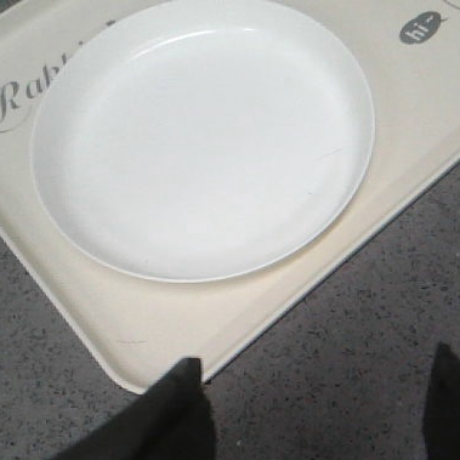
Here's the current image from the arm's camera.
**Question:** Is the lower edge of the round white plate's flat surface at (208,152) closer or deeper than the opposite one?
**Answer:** Closer

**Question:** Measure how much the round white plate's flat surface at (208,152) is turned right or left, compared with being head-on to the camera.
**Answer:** 15° left

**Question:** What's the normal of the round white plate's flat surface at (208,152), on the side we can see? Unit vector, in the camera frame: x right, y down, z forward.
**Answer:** x=-0.19, y=-0.45, z=-0.87

